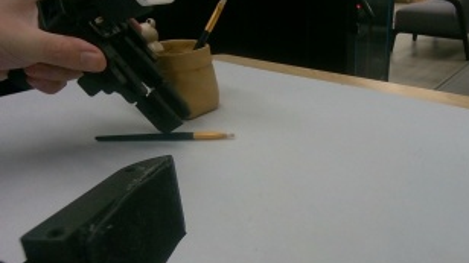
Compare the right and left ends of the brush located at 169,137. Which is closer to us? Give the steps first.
Ends: left 95,138; right 233,135
Axis, right to left (right, down, forward): [-0.95, 0.04, 0.30]
Result: Right.

